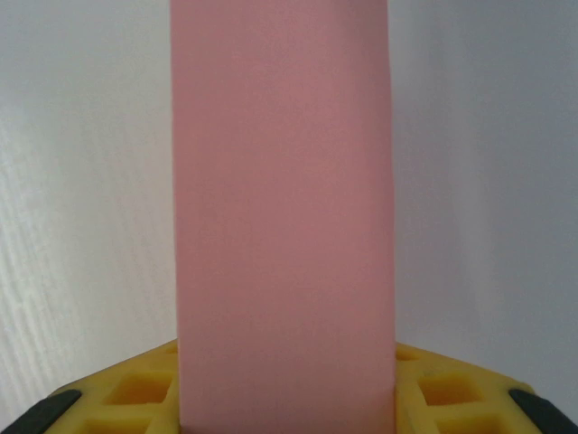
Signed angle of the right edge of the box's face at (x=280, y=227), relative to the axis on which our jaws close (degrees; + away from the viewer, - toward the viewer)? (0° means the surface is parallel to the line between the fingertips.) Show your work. Normal (right, down, forward): [0.08, 0.01, -1.00]
Line between the fingertips: [1.00, -0.01, -0.01]
Result: 5
